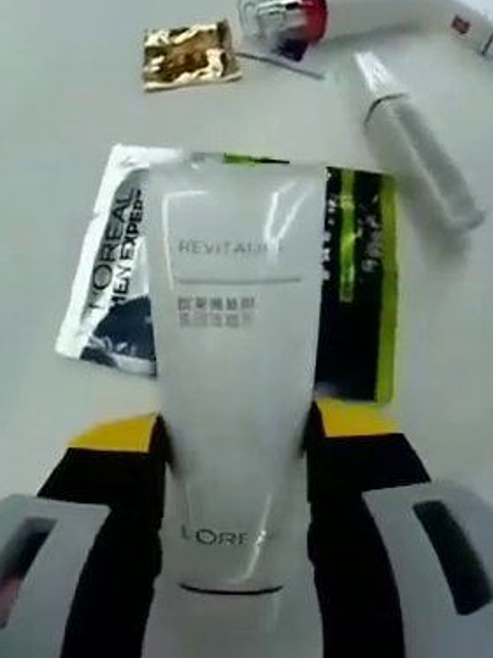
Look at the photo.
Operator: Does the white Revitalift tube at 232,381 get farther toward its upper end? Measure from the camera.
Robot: Nope
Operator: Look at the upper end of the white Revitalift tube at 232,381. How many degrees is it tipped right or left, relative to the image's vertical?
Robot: Left by 2°
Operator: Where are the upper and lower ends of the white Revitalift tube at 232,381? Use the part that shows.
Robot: 225,162 and 236,593
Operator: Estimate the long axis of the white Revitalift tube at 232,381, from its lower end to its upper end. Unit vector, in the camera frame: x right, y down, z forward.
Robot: [-0.03, -0.96, -0.27]
